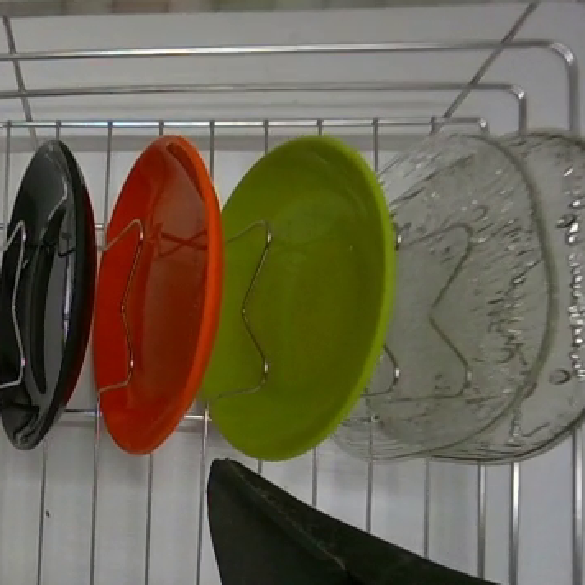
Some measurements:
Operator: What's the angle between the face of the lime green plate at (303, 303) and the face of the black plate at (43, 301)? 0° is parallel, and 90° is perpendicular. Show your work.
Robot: Normal (right, down, forward): [-0.79, -0.15, -0.59]
Other normal: [-0.73, -0.12, -0.67]
Result: 6°.
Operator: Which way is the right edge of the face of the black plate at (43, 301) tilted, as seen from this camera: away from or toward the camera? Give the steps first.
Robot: Normal (right, down, forward): [-0.73, -0.12, -0.67]
Result: Toward.
